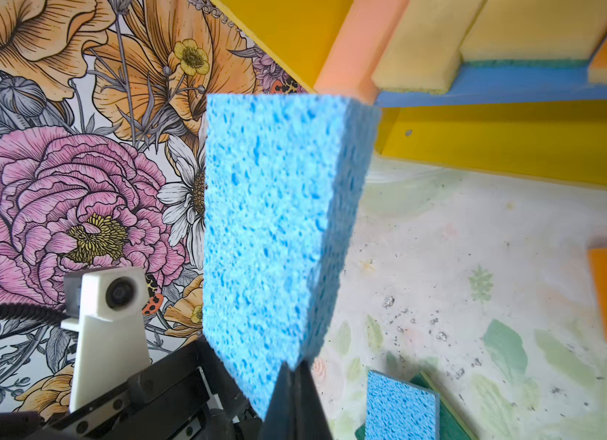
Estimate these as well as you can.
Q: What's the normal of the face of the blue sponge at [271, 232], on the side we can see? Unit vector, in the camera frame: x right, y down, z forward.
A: x=-0.69, y=0.11, z=-0.71
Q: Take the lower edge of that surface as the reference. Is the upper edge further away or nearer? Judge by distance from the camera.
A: nearer
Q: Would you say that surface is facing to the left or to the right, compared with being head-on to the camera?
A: left
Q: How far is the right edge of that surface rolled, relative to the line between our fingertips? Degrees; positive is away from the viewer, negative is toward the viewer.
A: -47
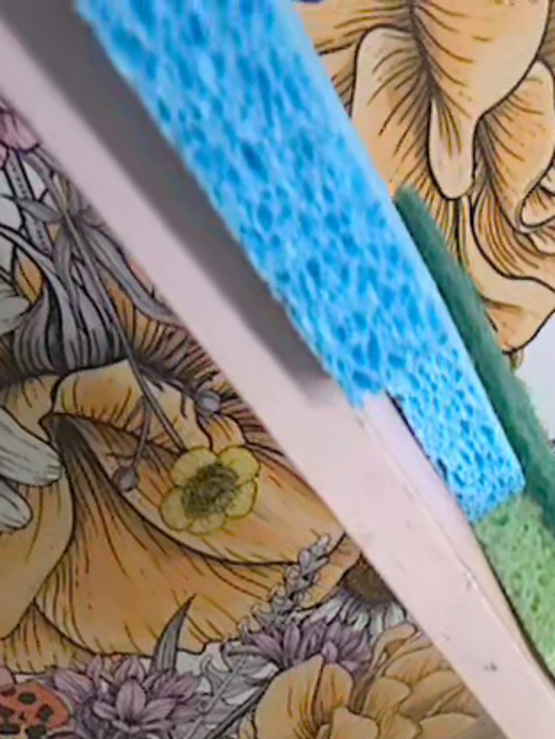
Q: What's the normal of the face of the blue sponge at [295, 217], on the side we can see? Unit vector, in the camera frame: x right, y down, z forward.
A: x=0.35, y=0.53, z=-0.77
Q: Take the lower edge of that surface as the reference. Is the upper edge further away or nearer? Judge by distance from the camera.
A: nearer
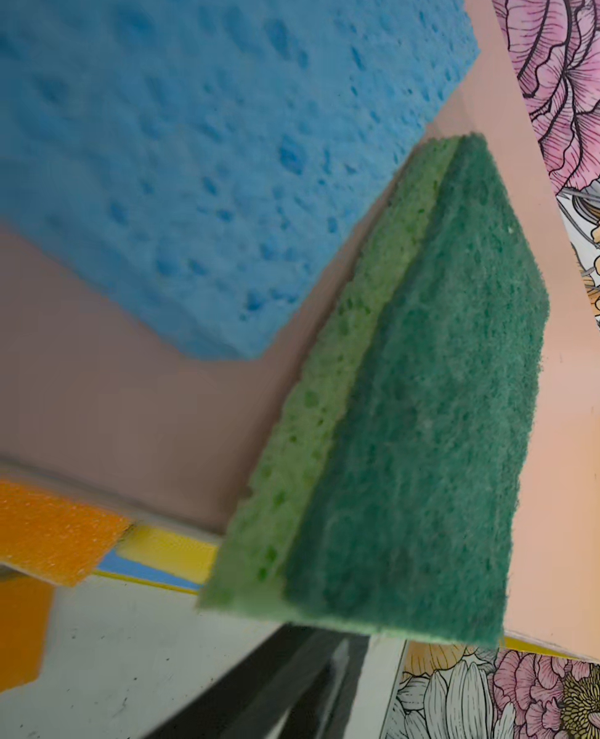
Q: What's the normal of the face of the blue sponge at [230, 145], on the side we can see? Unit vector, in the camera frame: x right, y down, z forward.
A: x=0.62, y=-0.03, z=-0.79
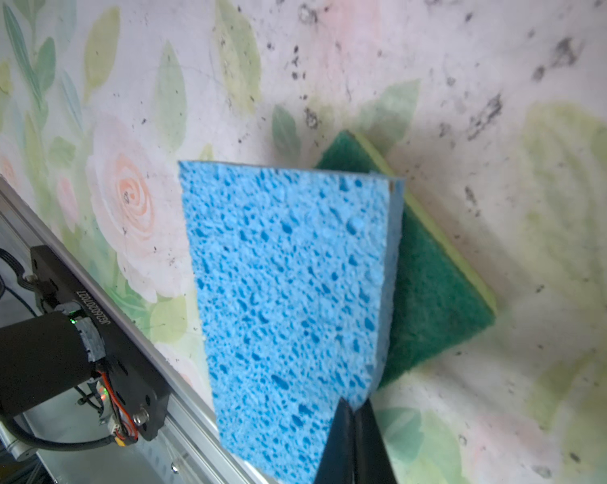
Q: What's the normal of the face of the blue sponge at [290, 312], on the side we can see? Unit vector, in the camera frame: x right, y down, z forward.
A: x=-0.56, y=0.21, z=-0.80
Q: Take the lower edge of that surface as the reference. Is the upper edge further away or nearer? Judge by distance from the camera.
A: nearer
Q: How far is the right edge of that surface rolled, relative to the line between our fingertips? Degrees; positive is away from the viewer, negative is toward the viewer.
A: -24
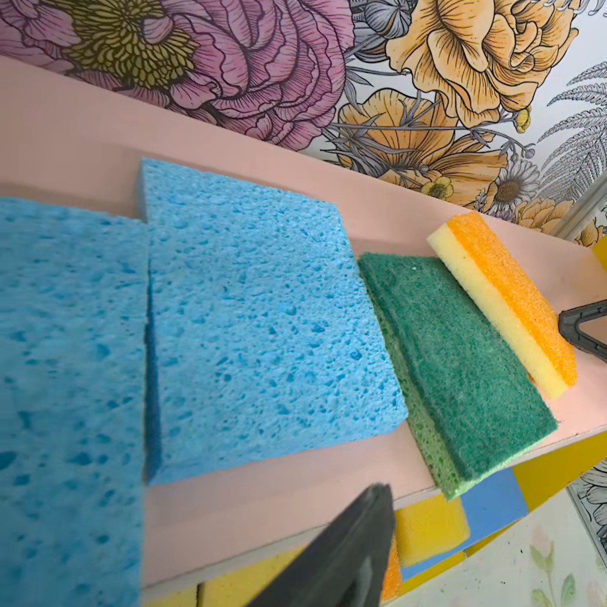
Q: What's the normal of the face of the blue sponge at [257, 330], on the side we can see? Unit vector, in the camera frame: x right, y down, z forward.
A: x=0.33, y=-0.60, z=-0.73
